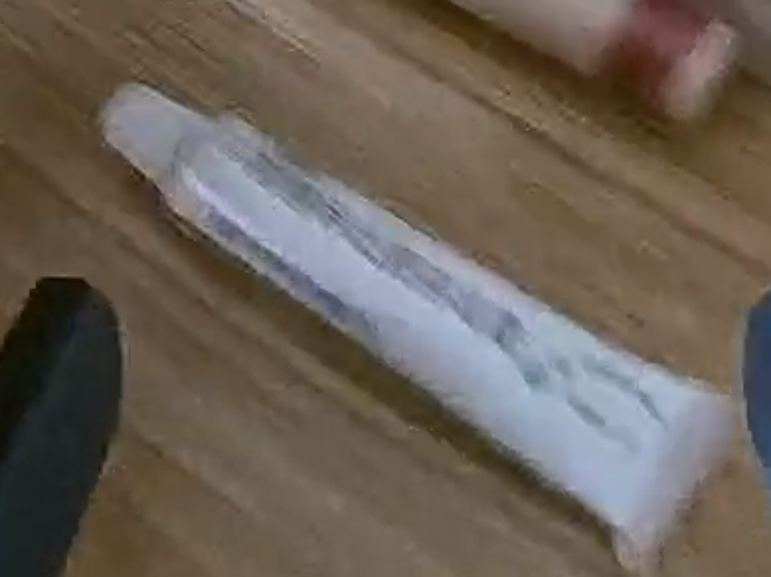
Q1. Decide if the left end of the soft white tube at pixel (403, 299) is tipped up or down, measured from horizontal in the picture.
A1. Up

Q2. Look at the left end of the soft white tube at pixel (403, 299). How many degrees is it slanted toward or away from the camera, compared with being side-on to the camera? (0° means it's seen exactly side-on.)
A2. Away by 14°

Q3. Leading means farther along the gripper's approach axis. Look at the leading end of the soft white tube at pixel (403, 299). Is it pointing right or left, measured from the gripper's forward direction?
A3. Left

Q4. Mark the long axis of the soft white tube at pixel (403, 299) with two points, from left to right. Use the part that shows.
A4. (108, 101) and (705, 482)

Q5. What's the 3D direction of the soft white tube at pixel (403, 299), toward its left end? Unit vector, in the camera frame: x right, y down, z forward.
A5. (-0.81, -0.53, 0.24)

